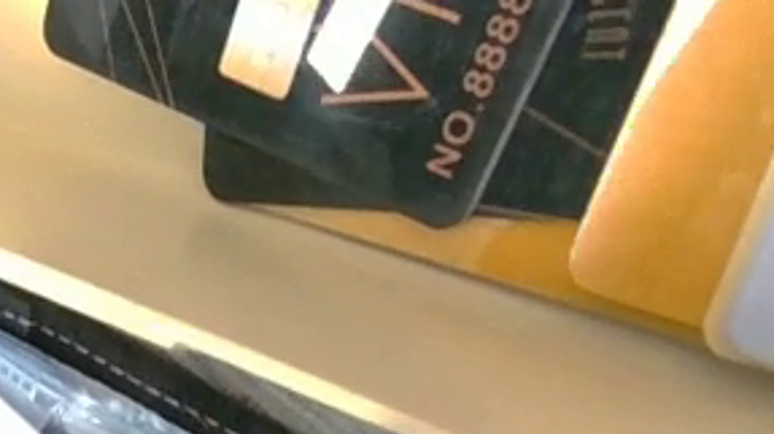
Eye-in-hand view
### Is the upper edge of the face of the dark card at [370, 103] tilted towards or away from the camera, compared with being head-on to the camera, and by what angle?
1° towards.

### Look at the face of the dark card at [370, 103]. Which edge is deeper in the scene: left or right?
Left.

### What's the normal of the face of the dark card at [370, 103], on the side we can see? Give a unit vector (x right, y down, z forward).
x=-0.41, y=0.08, z=-0.91

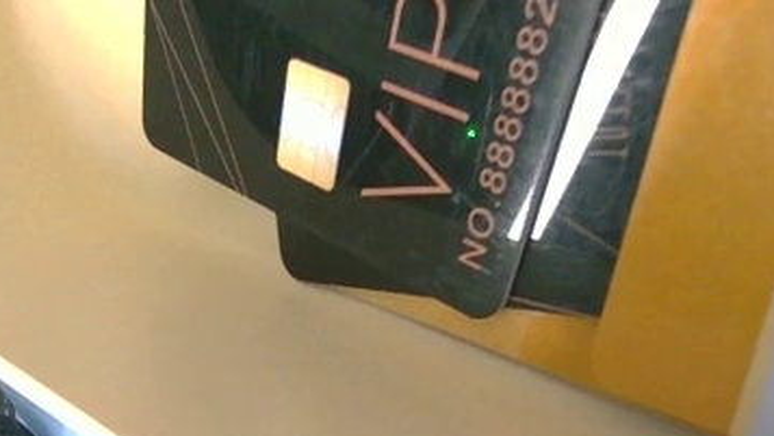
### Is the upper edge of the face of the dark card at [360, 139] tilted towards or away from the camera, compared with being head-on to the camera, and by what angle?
11° towards.

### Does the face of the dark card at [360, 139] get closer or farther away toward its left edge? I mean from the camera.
Farther away.

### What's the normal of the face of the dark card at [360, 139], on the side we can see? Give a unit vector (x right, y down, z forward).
x=-0.64, y=0.19, z=-0.74

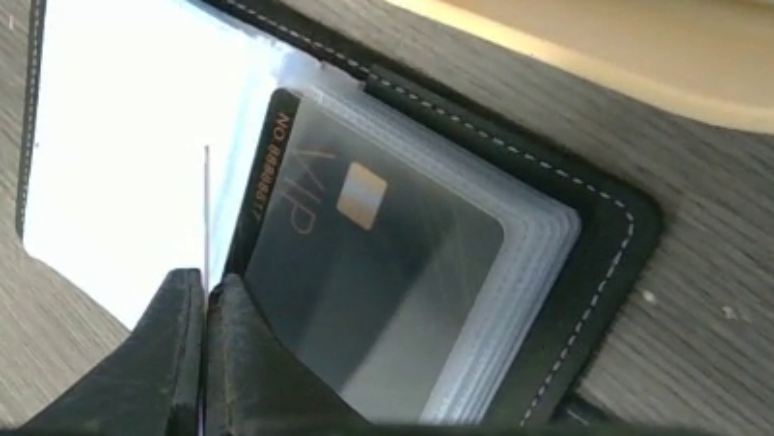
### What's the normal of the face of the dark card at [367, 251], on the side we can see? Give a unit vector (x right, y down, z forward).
x=-0.55, y=0.25, z=-0.80

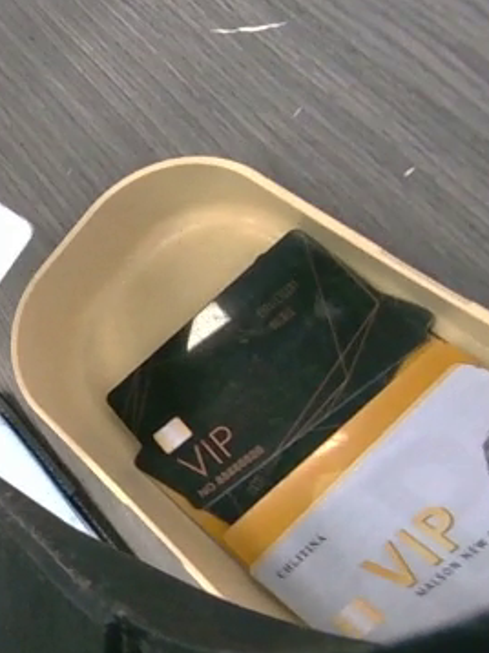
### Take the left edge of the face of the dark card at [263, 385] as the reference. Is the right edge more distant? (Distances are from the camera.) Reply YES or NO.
NO

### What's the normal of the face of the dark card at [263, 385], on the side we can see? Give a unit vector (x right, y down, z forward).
x=-0.30, y=-0.25, z=-0.92

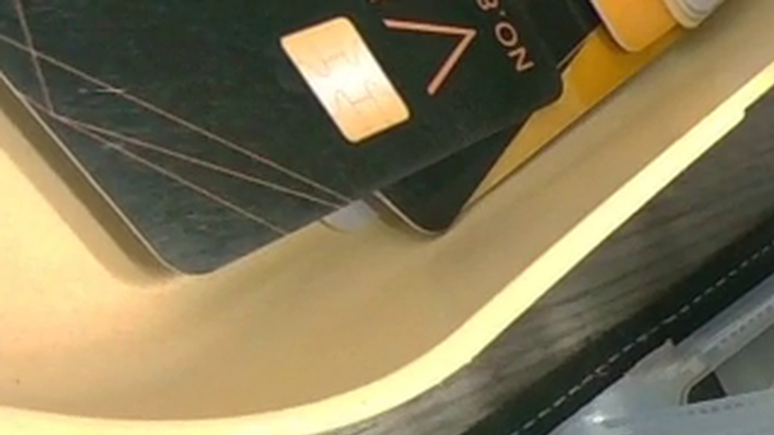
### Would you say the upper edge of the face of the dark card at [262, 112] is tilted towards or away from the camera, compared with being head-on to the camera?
Away.

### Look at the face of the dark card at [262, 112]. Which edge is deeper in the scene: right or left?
Right.

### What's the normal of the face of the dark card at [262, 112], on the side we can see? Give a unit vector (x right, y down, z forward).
x=0.44, y=-0.23, z=-0.87

